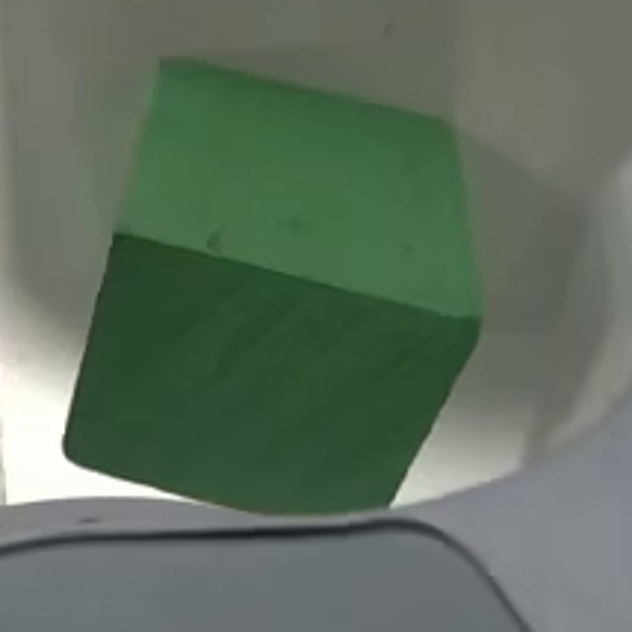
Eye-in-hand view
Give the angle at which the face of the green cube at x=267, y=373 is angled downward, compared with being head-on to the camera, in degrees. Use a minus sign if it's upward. 41
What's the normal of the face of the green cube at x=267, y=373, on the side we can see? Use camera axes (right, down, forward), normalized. (-0.02, 0.62, -0.78)
